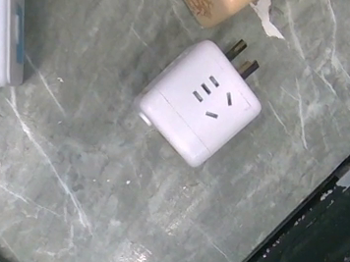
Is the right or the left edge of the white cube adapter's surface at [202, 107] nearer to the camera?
the left edge
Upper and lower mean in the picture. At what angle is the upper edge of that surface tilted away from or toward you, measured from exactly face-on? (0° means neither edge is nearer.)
2° toward me
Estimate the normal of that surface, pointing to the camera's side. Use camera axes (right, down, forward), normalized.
[0.17, 0.09, -0.98]
